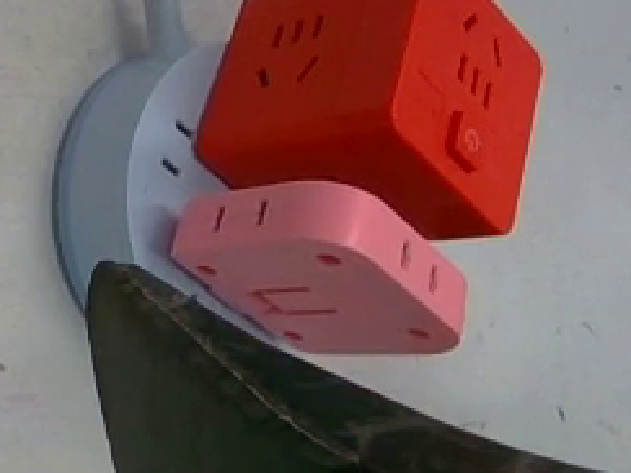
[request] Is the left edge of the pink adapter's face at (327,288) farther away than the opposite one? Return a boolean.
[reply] True
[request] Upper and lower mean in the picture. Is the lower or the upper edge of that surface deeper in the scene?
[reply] Lower.
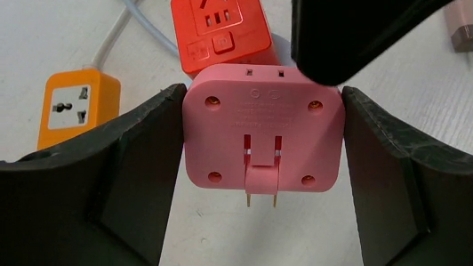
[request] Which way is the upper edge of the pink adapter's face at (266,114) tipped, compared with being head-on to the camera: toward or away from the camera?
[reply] Toward.
